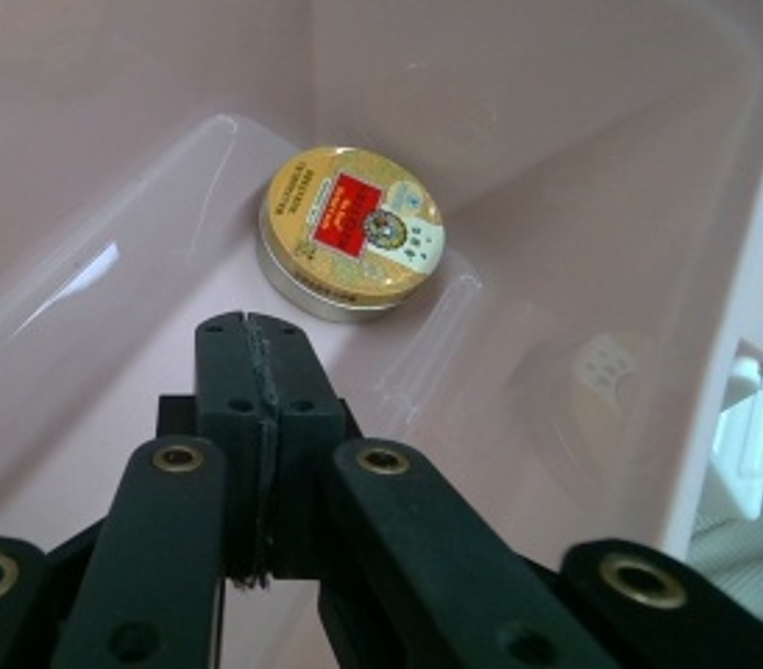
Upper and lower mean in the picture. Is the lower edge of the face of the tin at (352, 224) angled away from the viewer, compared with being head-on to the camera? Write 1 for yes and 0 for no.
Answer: 0
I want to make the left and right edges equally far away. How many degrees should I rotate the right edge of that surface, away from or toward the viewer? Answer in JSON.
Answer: {"turn": "toward", "degrees": 20}
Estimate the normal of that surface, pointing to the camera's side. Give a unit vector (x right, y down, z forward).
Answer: x=0.33, y=-0.42, z=-0.85
